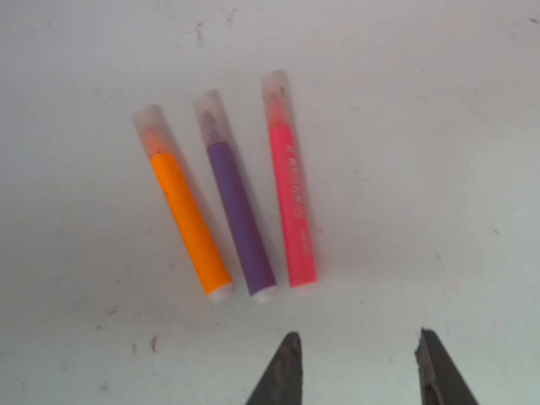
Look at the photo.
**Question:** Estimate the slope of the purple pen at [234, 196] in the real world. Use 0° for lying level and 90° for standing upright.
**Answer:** 1 deg

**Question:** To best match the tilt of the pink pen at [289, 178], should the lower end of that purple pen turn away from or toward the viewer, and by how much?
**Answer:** turn it away from the viewer by 4 deg

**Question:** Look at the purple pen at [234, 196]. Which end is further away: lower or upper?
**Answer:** upper

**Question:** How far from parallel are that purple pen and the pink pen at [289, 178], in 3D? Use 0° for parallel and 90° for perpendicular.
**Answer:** 12 deg

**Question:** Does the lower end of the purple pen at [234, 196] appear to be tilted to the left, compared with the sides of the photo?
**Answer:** no

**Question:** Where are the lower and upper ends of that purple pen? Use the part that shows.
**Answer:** [266, 301] and [202, 92]

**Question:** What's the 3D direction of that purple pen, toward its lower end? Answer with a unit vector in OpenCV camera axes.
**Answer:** [0.33, 0.88, -0.33]

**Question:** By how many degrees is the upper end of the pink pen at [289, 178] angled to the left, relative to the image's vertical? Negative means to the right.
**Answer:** 8

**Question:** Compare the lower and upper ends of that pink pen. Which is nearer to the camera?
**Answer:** lower

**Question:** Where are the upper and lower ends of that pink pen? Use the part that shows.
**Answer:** [273, 70] and [305, 288]

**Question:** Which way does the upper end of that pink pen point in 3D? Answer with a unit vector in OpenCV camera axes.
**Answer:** [-0.14, -0.95, 0.29]

